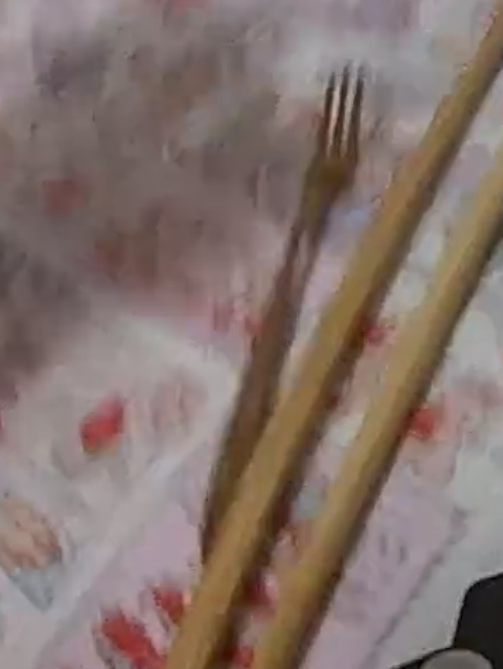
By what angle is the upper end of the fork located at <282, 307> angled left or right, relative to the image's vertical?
Right by 18 degrees.
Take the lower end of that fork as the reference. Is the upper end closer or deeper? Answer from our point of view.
Deeper.
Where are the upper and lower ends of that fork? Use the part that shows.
<368, 73> and <212, 546>
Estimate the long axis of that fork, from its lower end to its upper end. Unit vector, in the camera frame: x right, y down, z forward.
(0.28, -0.79, 0.54)
